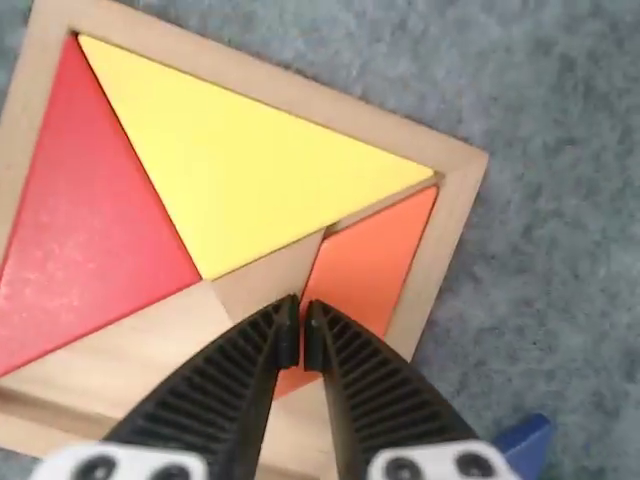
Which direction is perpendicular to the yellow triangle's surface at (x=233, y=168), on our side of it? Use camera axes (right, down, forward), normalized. x=0.05, y=0.13, z=-0.99
